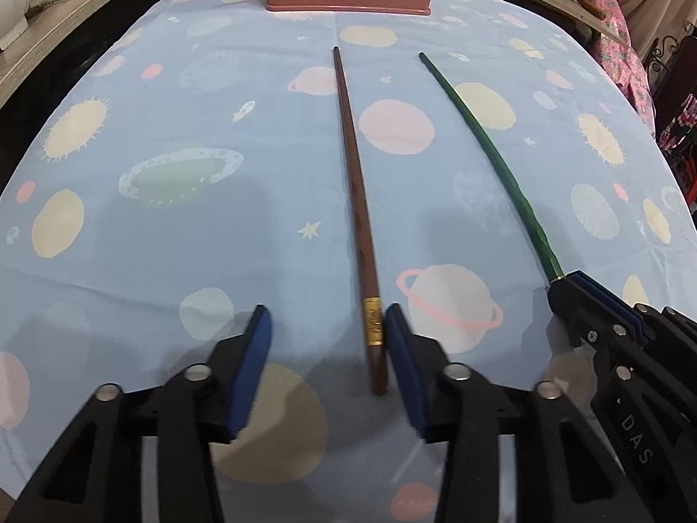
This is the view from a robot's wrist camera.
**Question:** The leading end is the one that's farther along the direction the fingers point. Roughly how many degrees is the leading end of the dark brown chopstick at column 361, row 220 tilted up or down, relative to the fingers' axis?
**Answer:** 45 degrees up.

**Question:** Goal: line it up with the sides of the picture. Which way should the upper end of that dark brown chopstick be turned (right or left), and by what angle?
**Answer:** Turn it 7 degrees right.

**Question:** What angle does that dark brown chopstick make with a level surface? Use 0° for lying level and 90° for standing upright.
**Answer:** 1 degree.

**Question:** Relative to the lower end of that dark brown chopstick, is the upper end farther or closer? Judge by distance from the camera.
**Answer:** Farther.

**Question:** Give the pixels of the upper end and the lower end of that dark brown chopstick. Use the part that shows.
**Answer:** column 335, row 46 and column 379, row 395

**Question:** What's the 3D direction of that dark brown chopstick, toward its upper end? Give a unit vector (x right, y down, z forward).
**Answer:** (-0.09, -0.91, 0.40)

